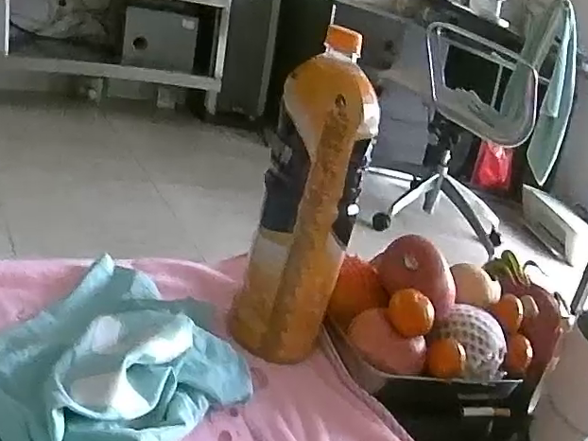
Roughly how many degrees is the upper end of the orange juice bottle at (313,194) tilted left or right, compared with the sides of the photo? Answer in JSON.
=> {"direction": "right", "degrees": 12}
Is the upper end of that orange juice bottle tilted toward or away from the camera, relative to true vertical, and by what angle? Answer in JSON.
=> {"direction": "away", "degrees": 3}
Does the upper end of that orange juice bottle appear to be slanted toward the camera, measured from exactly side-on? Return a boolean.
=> true
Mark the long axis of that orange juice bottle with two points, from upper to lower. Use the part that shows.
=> (341,27) and (268,360)
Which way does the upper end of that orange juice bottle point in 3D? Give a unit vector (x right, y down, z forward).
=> [0.26, -0.91, -0.31]
